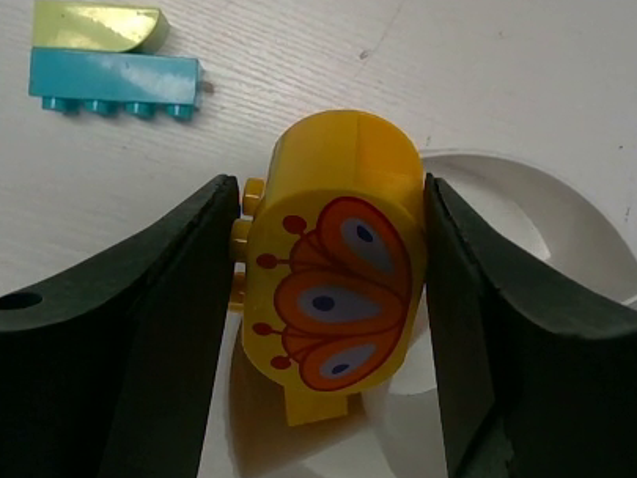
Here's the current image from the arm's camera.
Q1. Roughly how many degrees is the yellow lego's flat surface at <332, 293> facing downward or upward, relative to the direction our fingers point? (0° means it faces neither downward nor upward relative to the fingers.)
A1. Upward by 28°.

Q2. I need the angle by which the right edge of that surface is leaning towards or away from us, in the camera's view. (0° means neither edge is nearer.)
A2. Towards us by 2°.

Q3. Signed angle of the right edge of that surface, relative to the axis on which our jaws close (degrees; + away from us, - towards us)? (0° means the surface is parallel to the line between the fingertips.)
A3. 1

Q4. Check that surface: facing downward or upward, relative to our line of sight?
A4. Downward.

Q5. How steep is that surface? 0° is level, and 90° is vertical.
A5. 27°.

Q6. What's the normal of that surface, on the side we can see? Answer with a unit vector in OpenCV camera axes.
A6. [-0.04, 0.54, -0.84]

